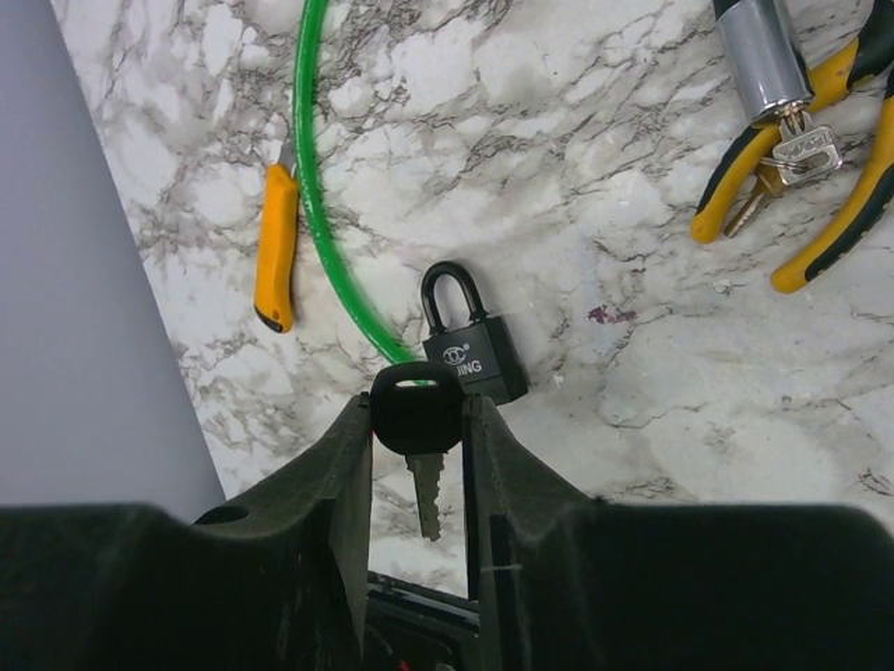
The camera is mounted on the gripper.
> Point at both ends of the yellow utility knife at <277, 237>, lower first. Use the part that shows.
<269, 331> and <286, 139>
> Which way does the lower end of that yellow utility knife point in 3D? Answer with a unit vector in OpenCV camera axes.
x=-0.21, y=0.88, z=0.42
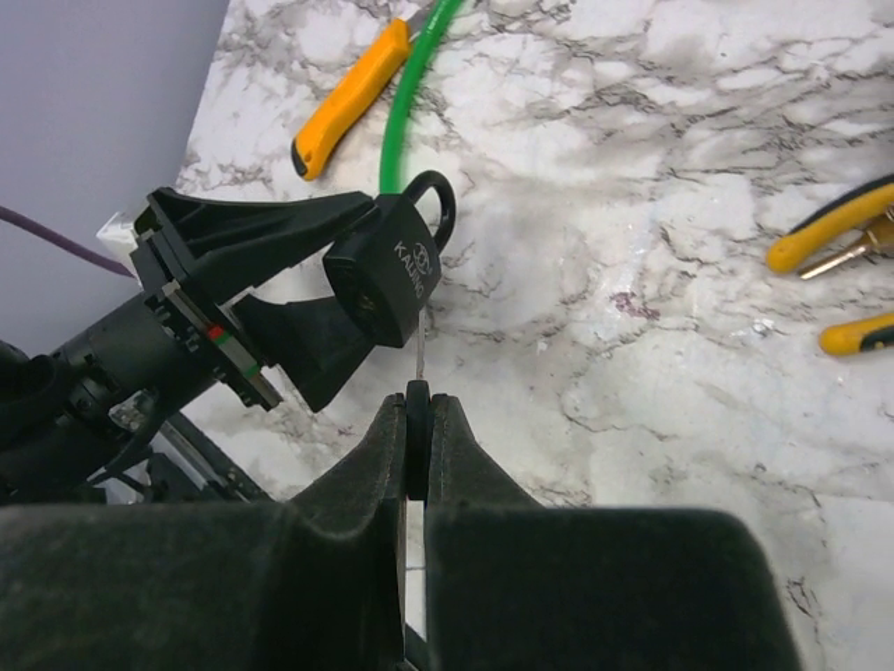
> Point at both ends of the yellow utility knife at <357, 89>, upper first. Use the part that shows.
<427, 5> and <292, 168>
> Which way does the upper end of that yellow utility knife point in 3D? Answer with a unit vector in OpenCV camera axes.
x=0.70, y=-0.64, z=-0.33
